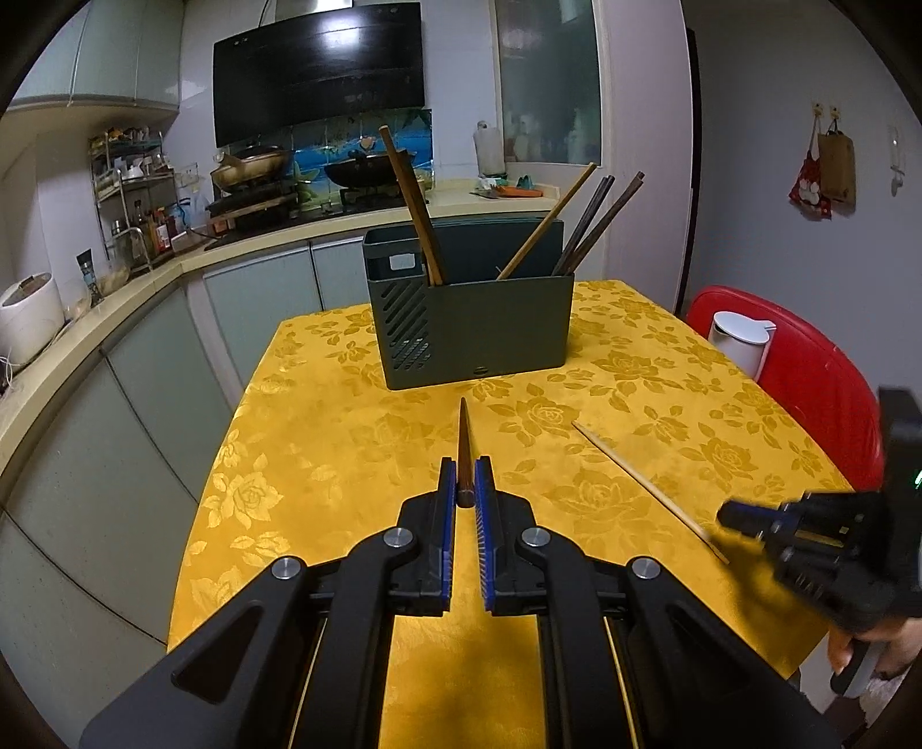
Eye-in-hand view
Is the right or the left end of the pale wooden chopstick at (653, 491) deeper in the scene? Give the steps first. Ends: right (731, 561); left (572, 421)
Axis, left to right (right, down, forward): x=0.49, y=0.48, z=-0.73
Result: left
